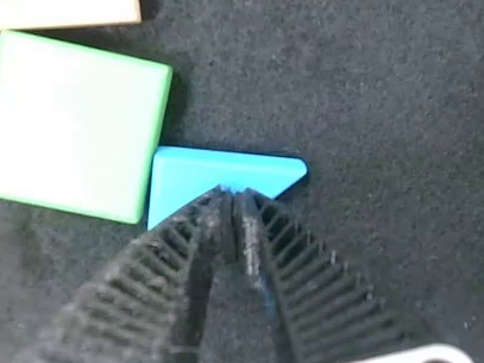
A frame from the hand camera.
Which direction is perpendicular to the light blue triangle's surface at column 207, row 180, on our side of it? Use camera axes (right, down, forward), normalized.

(0.03, 0.25, -0.97)

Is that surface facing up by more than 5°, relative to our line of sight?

no

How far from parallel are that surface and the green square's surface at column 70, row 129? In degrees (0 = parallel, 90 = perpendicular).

5°

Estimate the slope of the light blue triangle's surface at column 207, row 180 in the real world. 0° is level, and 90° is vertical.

5°

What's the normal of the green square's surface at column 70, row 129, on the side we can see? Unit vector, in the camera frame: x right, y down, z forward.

(-0.03, 0.19, -0.98)

